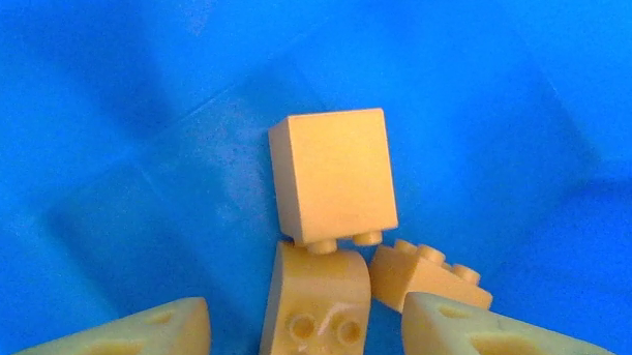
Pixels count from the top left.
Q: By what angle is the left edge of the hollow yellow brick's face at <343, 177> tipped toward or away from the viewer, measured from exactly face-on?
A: 20° toward the viewer
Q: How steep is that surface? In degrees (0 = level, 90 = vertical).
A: 2°
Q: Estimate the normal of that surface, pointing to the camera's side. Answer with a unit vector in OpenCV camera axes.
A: x=0.28, y=-0.02, z=-0.96
